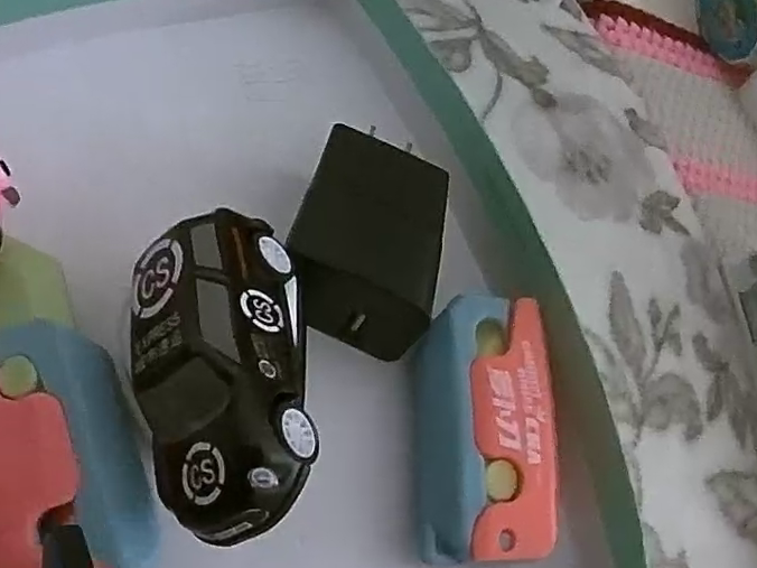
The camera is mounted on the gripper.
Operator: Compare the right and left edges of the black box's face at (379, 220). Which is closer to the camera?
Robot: The left edge.
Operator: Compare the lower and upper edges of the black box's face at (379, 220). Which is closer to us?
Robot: The lower edge.
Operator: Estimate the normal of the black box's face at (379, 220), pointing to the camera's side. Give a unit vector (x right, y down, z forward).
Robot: x=0.35, y=-0.49, z=-0.80
